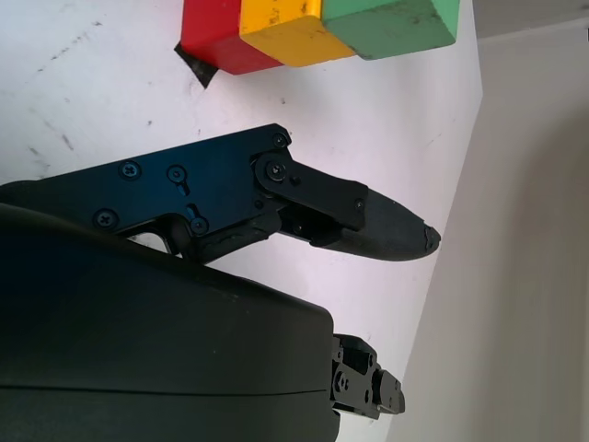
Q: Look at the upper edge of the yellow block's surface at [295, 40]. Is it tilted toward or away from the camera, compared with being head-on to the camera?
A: Toward
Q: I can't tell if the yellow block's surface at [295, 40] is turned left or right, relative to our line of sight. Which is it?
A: Left
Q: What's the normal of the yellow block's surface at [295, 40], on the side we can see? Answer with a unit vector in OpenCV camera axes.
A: x=-0.09, y=1.00, z=-0.01
